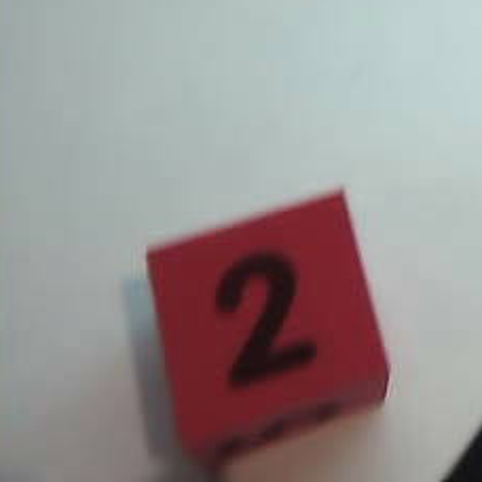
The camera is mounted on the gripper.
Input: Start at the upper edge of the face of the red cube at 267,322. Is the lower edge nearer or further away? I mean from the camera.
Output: Nearer.
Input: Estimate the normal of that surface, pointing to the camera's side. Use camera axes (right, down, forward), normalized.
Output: (-0.10, -0.29, -0.95)
